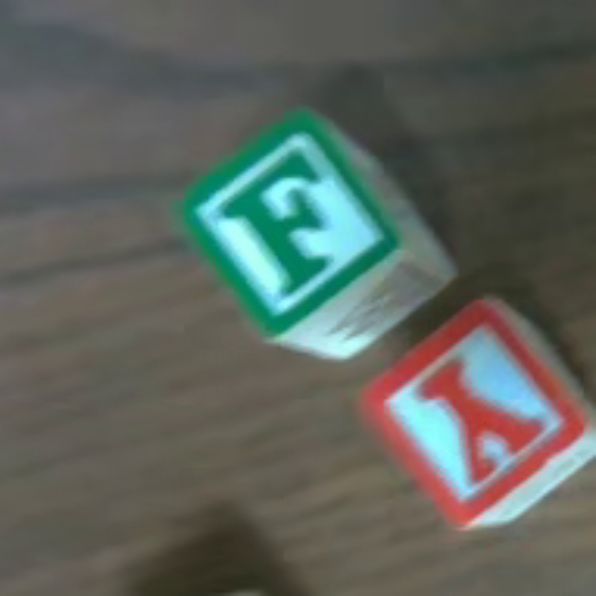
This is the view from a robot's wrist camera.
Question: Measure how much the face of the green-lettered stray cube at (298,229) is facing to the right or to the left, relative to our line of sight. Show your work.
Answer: Normal (right, down, forward): x=-0.39, y=-0.14, z=-0.91
Result: Left by 23°.

